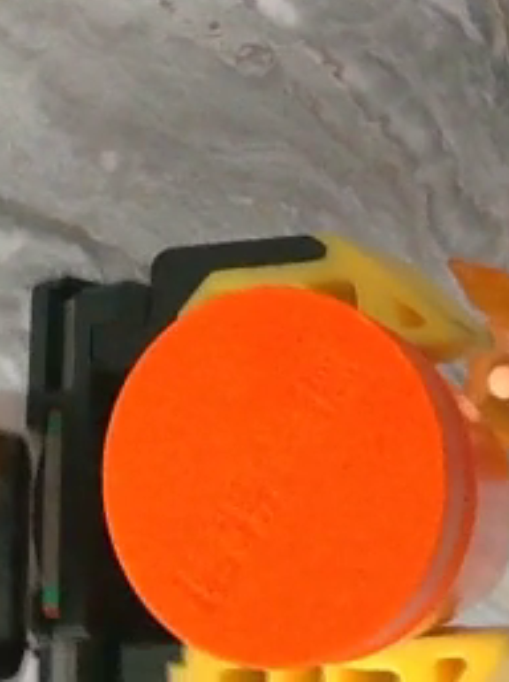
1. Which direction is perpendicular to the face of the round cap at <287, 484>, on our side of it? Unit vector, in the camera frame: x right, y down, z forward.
[-0.26, -0.15, -0.95]
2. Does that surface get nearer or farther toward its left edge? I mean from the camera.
farther
